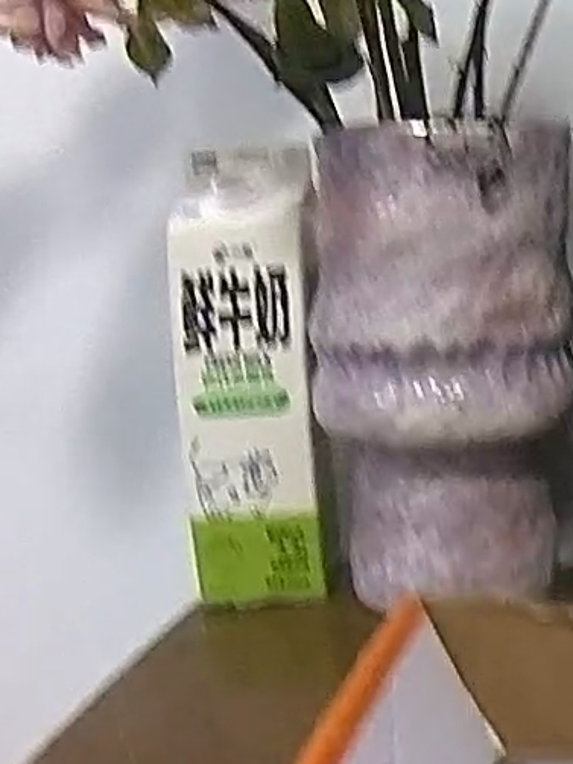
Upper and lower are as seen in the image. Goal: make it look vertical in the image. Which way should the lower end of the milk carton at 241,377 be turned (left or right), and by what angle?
Turn it 3° left
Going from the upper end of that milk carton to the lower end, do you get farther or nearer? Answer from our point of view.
Farther
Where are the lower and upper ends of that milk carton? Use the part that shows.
261,605 and 238,149
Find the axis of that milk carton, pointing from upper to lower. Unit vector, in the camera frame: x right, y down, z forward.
(0.06, 0.98, 0.17)
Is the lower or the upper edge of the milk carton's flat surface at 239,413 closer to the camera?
Upper
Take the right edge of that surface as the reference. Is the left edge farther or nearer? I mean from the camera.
Farther
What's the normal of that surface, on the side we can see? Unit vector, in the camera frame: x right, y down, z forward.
(-0.19, 0.19, -0.96)
